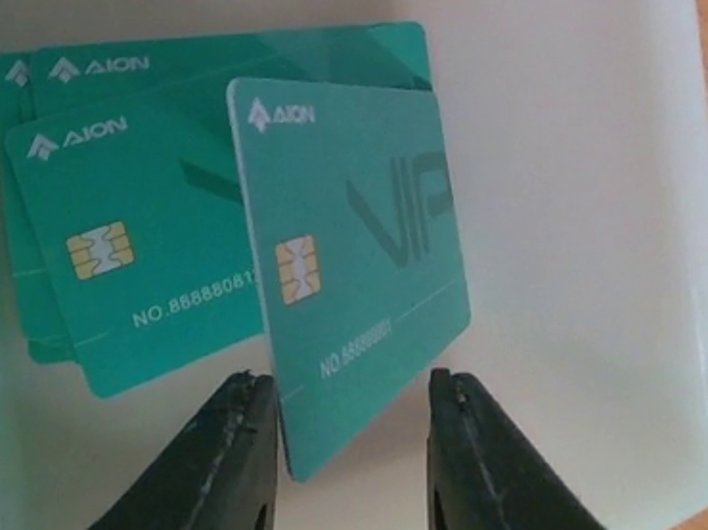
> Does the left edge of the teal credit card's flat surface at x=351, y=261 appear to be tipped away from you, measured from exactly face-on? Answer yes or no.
no
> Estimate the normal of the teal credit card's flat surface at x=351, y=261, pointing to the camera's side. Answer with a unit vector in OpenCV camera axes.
x=0.90, y=-0.12, z=-0.42
